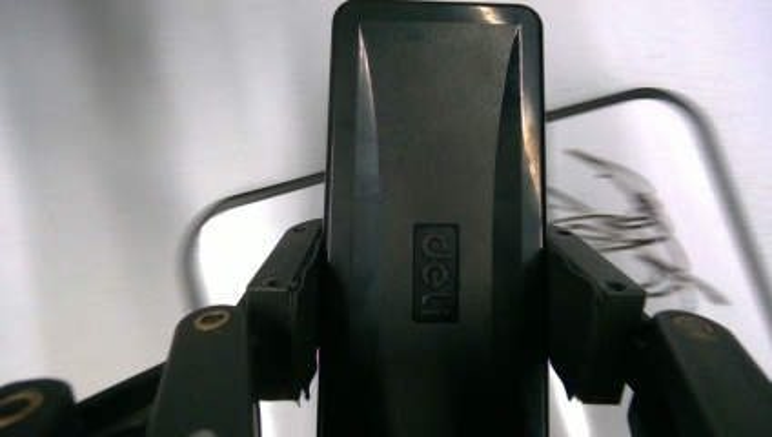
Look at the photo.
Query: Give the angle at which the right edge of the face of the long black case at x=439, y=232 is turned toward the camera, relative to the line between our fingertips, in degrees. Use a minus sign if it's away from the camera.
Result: 0
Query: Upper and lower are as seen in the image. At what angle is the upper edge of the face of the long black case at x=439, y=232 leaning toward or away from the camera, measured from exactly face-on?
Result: Away by 2°.
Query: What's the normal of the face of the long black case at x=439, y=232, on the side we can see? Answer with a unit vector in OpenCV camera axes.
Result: (0.00, -0.07, -1.00)
